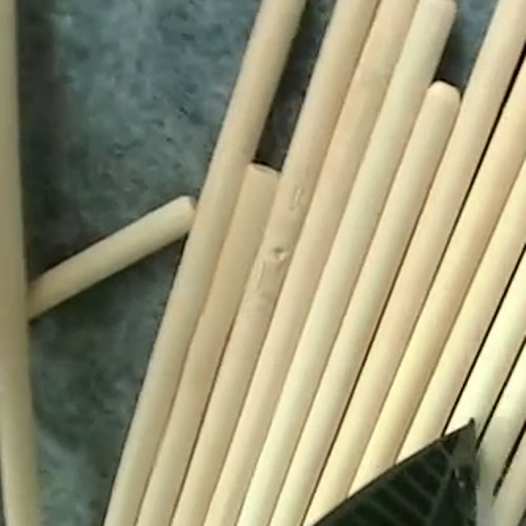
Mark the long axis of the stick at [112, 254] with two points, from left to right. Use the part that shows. [20, 304] and [197, 207]
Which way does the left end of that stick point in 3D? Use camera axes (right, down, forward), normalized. x=-0.79, y=0.44, z=0.43
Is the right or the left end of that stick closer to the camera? right
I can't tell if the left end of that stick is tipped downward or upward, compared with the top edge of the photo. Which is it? down
